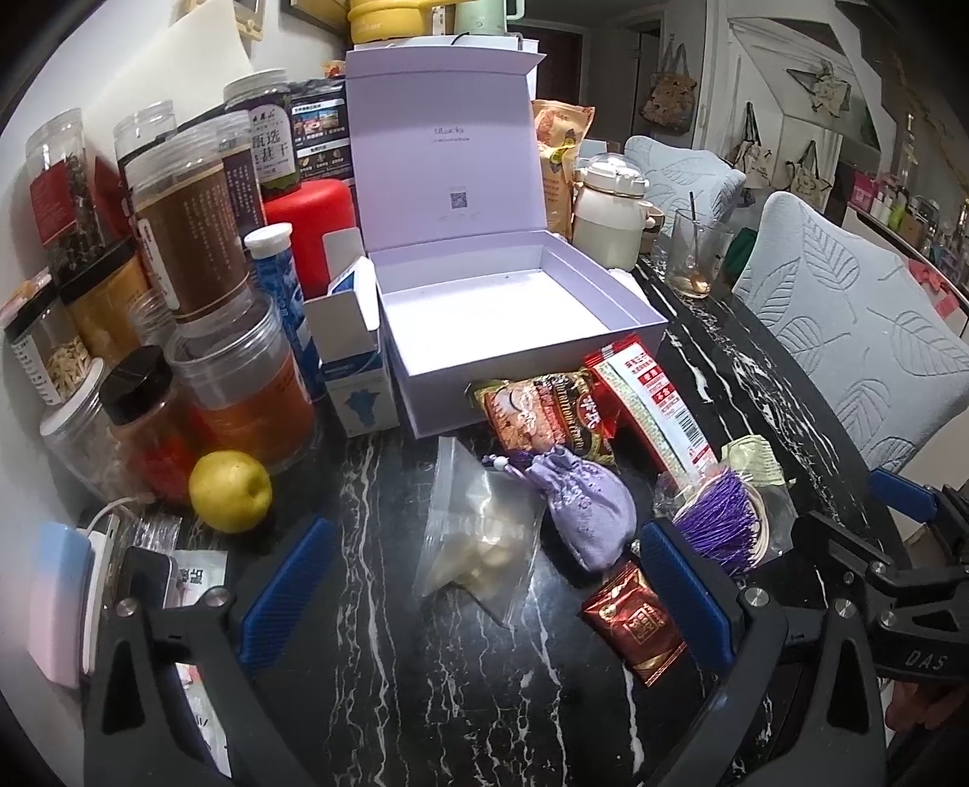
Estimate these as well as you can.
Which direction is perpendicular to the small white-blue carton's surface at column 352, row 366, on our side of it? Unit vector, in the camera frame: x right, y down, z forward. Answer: (0.33, 0.68, -0.66)
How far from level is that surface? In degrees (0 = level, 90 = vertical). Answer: 89°
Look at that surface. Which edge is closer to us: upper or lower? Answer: upper
